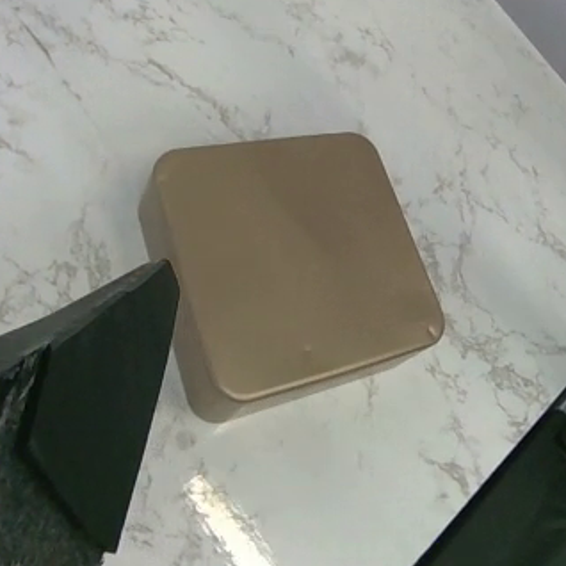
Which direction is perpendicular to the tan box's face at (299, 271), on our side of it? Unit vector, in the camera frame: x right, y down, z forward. x=0.32, y=-0.36, z=-0.88
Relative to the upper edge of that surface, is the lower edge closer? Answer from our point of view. Yes
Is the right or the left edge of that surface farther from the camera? The right edge
